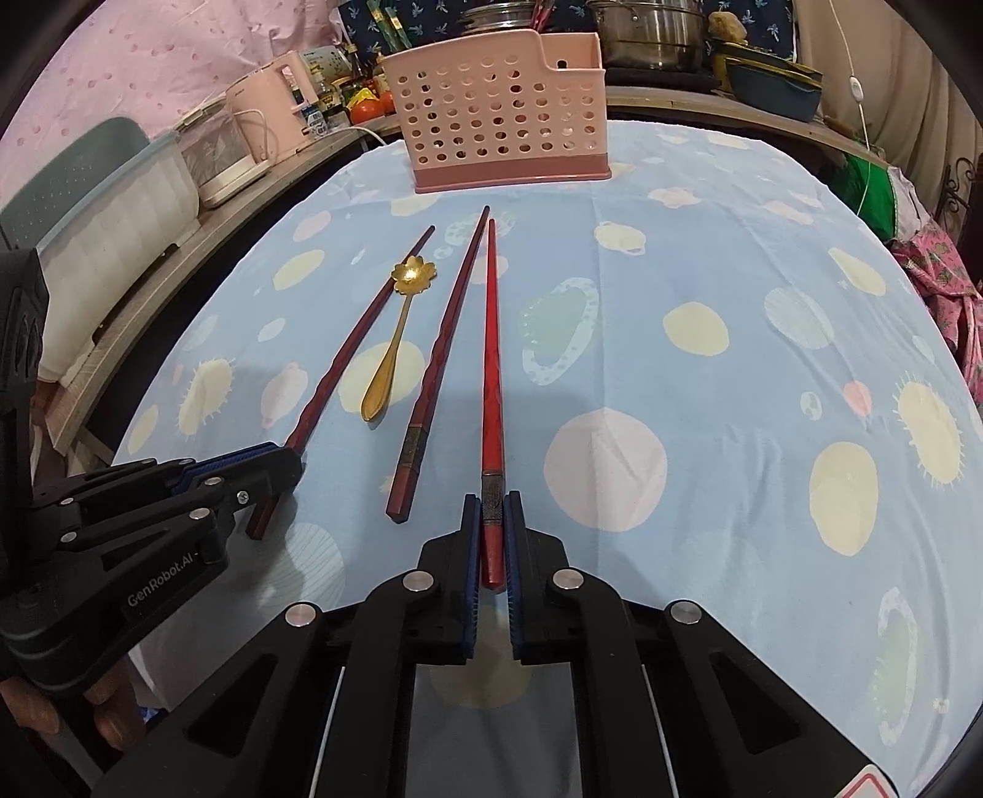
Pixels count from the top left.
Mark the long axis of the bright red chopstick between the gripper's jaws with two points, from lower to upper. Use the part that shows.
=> (493,590) and (491,219)
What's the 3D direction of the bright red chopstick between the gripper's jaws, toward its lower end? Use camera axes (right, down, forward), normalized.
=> (0.00, 0.77, -0.64)
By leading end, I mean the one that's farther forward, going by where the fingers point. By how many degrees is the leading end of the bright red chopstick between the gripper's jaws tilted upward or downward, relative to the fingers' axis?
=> up by 37°
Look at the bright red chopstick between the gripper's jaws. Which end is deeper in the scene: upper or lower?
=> upper
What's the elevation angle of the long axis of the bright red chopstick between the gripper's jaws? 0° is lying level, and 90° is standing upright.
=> 3°
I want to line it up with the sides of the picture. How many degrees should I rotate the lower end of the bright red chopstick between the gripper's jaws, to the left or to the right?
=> 0°
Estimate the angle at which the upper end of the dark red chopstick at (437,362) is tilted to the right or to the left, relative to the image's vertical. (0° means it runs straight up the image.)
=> right by 16°
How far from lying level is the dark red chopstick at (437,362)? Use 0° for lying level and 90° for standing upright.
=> 1°
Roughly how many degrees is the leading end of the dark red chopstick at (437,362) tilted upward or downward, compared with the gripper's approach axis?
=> up by 41°
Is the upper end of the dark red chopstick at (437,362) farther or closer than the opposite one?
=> farther
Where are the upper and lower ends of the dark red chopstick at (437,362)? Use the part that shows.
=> (487,206) and (395,522)
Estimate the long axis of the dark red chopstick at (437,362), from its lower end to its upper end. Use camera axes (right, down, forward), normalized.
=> (0.13, -0.80, 0.58)
